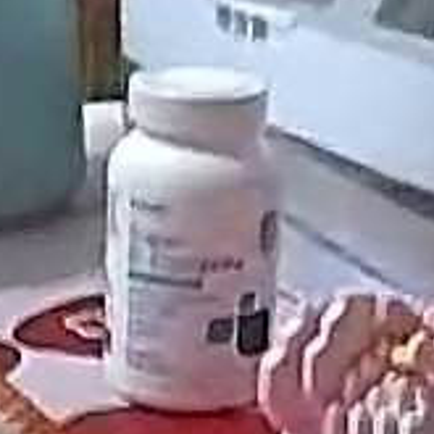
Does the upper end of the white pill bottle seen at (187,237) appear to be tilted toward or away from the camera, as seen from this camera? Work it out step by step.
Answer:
Ends: upper (193,64); lower (180,412)
Axis, lower to upper (right, down, forward): x=0.05, y=-0.98, z=-0.20
Result: toward the camera
